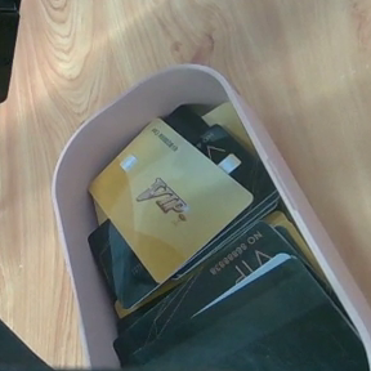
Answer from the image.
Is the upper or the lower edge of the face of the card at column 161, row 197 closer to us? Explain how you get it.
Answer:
Normal (right, down, forward): [-0.51, -0.49, -0.71]
Result: lower
